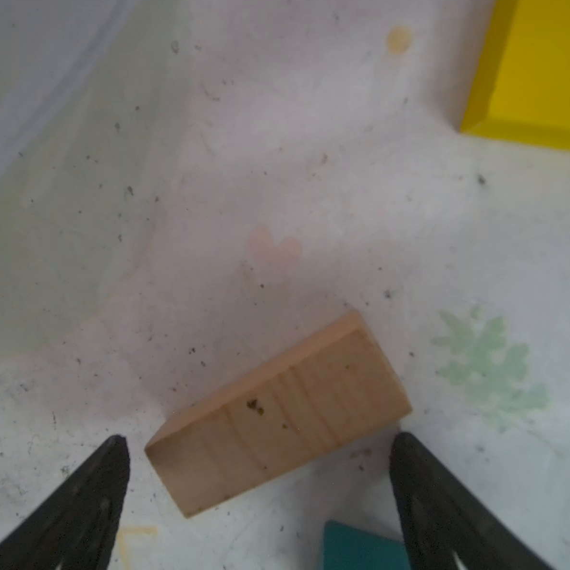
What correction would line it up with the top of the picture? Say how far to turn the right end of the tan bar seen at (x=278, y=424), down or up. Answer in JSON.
{"turn": "down", "degrees": 25}
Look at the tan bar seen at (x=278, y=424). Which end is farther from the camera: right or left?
left
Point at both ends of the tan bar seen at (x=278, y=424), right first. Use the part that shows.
(x=394, y=371) and (x=151, y=482)
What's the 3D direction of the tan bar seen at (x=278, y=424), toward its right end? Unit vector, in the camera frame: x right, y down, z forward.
x=0.85, y=-0.47, z=-0.23
